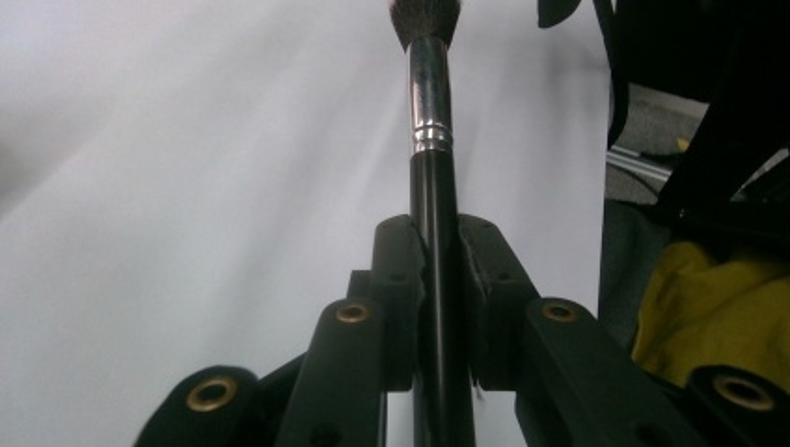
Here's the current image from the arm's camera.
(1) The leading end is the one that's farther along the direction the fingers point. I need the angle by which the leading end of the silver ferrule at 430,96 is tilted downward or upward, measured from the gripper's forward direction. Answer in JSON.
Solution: {"direction": "up", "degrees": 43}
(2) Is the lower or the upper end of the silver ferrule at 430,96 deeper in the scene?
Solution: upper
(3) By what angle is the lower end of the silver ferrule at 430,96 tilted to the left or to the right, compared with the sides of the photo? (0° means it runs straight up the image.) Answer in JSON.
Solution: {"direction": "right", "degrees": 4}
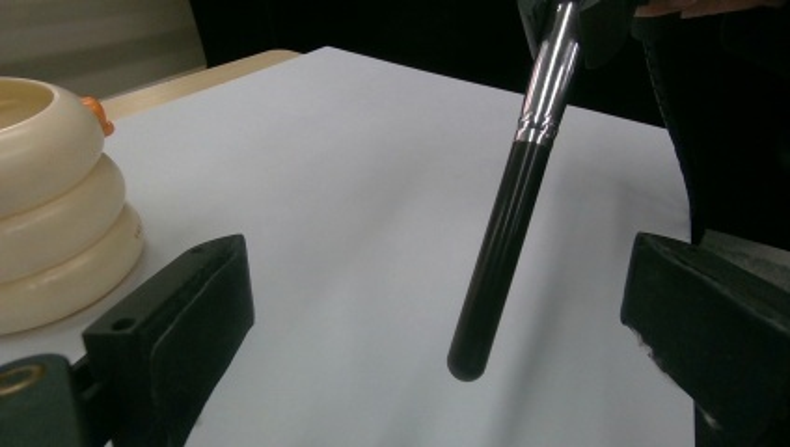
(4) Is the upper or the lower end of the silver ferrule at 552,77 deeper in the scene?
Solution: upper
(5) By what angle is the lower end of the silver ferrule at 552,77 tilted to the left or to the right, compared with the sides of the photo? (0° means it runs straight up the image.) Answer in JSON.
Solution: {"direction": "left", "degrees": 15}
